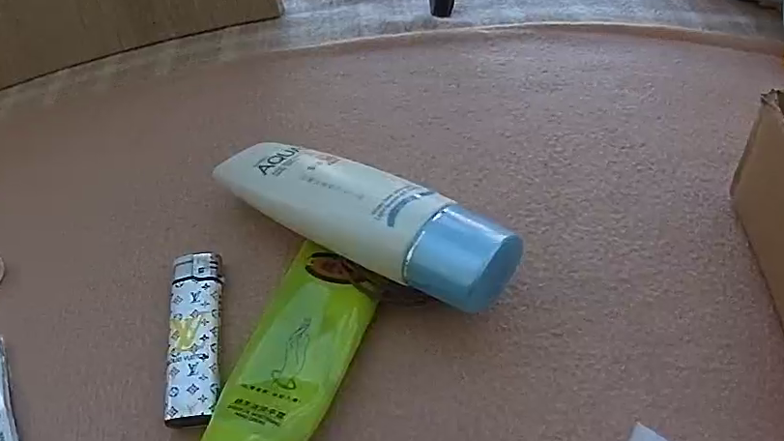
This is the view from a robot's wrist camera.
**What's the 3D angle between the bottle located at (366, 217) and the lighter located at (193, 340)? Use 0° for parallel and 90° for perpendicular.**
45 deg

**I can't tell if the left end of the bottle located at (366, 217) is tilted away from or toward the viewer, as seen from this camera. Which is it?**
away

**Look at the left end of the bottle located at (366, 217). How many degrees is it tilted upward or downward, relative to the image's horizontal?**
24 deg up

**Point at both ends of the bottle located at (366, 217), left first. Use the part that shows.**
(220, 155) and (509, 286)

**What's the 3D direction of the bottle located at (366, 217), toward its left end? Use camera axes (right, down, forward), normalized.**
[-0.79, -0.35, 0.50]

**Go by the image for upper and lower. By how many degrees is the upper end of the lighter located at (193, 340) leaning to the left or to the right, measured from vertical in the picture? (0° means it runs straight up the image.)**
2 deg right

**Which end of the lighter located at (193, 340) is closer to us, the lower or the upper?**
lower

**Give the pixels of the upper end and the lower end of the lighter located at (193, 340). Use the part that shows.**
(197, 252) and (189, 427)

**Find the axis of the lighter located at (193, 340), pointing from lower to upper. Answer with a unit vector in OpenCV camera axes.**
[-0.15, -0.74, 0.65]

